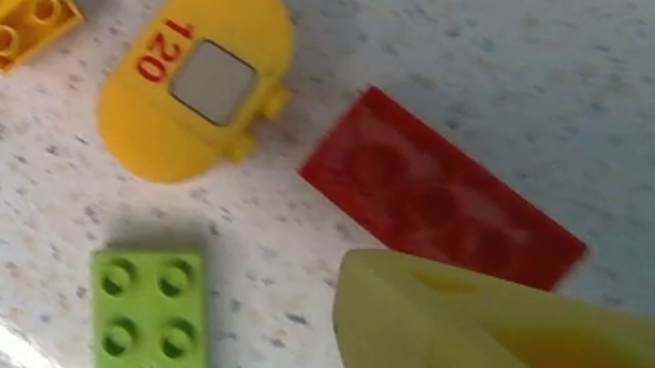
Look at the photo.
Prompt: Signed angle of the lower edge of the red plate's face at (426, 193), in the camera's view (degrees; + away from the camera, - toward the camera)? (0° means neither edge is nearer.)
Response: 6

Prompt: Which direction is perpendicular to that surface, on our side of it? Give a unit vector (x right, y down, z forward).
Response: [0.03, 0.09, -1.00]

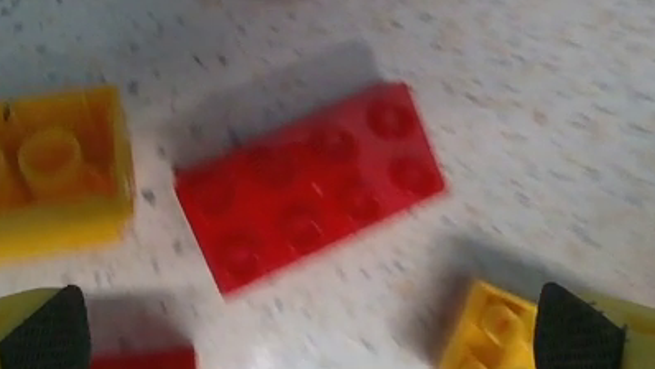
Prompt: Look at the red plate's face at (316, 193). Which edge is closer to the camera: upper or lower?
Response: upper

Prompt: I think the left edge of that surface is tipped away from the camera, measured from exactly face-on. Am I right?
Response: nope

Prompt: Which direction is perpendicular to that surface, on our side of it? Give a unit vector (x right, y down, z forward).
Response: [0.27, 0.21, -0.94]

